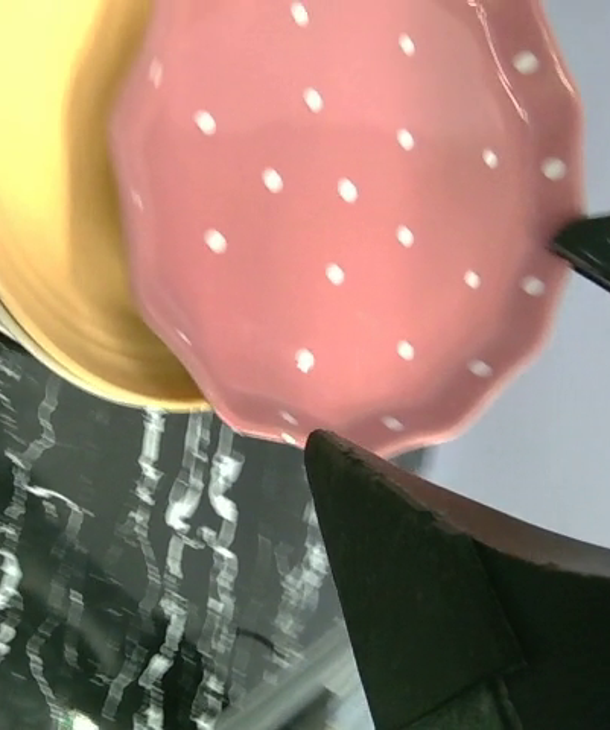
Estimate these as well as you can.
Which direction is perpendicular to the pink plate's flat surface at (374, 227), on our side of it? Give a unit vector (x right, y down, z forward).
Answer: x=0.49, y=0.09, z=-0.87
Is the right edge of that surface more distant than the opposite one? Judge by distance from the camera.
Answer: Yes.
